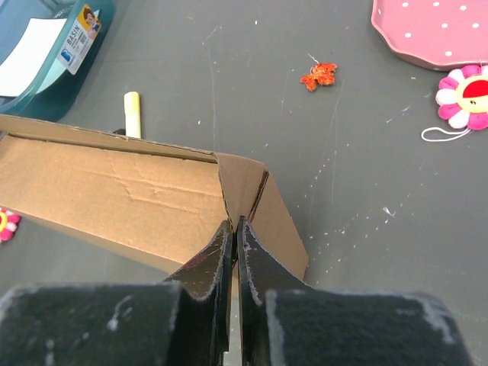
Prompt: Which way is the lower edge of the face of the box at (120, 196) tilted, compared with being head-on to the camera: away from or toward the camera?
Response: Toward

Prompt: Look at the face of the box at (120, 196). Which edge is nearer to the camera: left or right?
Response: Right

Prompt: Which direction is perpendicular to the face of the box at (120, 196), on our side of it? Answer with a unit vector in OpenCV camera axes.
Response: [-0.28, -0.49, -0.83]

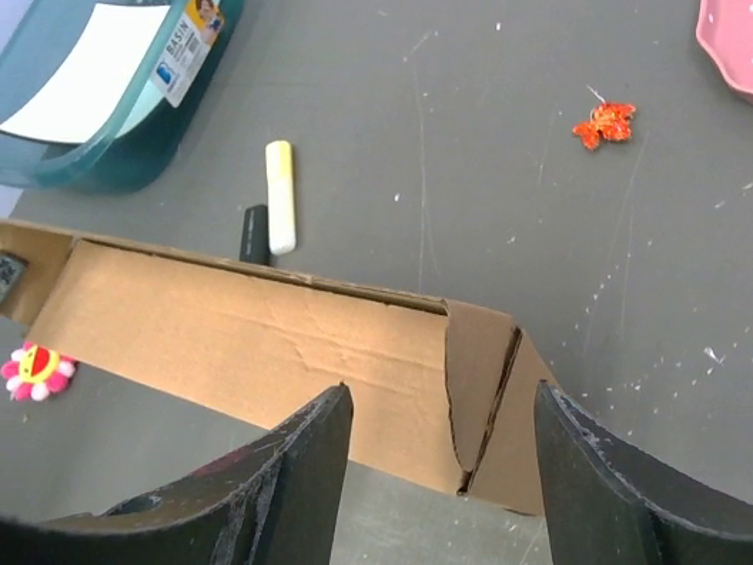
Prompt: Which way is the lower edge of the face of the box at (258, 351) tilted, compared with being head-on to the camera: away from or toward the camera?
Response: Toward

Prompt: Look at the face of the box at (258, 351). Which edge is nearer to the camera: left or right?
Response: Right

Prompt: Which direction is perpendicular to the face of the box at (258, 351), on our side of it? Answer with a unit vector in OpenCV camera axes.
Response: [-0.46, -0.39, -0.80]

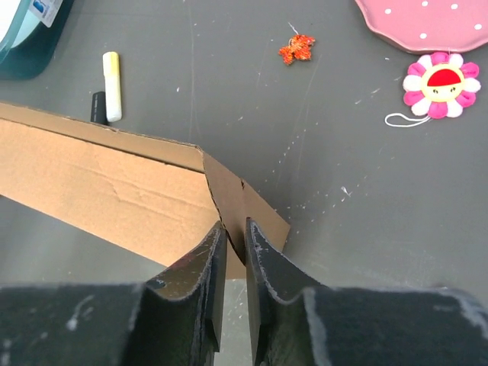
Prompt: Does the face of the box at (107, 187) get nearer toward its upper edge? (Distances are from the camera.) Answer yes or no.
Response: No

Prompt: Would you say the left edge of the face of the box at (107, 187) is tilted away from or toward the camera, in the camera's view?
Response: Away

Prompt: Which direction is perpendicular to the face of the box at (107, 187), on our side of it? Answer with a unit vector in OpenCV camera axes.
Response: [-0.31, -0.20, -0.93]

